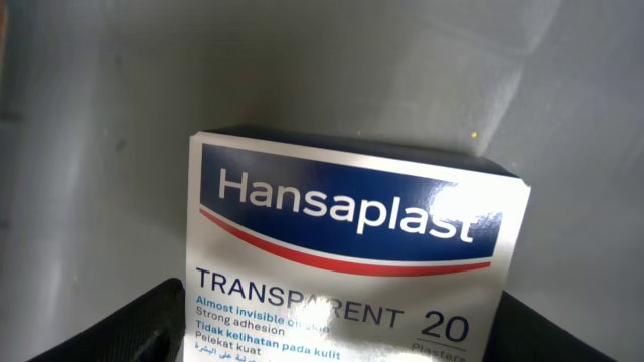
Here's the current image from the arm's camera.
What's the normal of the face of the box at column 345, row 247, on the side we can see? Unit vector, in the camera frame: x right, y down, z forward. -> (-0.13, 0.21, -0.97)
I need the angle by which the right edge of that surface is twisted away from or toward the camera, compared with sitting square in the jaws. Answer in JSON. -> {"direction": "toward", "degrees": 7}
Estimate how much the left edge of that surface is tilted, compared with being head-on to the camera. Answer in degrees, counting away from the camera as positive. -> 4
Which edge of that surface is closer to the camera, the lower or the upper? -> the upper edge
